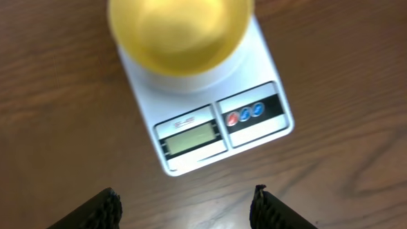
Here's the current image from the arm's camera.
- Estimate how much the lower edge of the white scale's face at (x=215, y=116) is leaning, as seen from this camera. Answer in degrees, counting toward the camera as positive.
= -1
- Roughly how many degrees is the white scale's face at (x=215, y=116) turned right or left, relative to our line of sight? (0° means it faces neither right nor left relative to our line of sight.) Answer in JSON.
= {"direction": "right", "degrees": 8}
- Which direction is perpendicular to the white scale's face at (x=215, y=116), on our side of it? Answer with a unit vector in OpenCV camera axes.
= (0.08, 0.00, -1.00)
